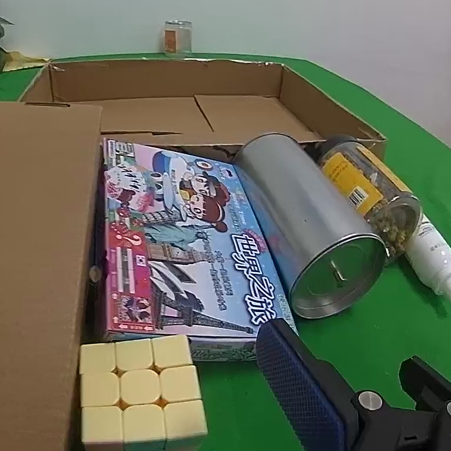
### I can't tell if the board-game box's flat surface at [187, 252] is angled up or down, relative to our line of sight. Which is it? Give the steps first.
Normal (right, down, forward): (0.39, -0.70, -0.60)
Result: Up.

